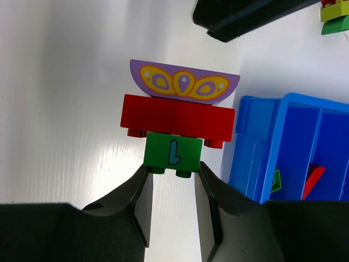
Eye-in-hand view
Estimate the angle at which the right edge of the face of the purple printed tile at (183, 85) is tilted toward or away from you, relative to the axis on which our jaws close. Away from me by 1 degree.
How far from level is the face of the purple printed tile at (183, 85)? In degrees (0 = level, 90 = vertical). 21 degrees.
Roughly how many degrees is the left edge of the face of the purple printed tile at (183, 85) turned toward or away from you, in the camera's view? Toward me by 2 degrees.
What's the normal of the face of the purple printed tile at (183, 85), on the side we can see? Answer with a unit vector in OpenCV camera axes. (0.00, 0.00, -1.00)
